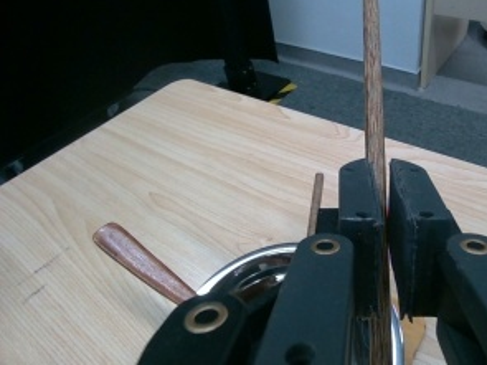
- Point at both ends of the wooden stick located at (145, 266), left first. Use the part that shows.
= (100, 229) and (189, 300)
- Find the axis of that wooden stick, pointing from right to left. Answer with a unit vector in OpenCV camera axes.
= (-0.76, -0.62, 0.22)
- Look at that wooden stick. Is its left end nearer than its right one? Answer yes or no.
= No.
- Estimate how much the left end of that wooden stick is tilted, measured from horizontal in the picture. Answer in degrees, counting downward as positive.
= -39
